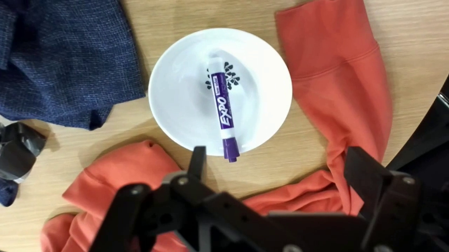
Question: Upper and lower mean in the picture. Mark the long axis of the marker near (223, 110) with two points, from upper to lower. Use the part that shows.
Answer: (214, 57) and (232, 161)

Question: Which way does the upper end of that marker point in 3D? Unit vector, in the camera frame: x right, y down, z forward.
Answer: [-0.17, -0.98, -0.06]

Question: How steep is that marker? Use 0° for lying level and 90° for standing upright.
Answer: 30 degrees.

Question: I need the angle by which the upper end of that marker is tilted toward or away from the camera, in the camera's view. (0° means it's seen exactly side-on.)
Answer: 0 degrees.

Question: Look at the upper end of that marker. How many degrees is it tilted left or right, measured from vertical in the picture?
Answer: Left by 10 degrees.

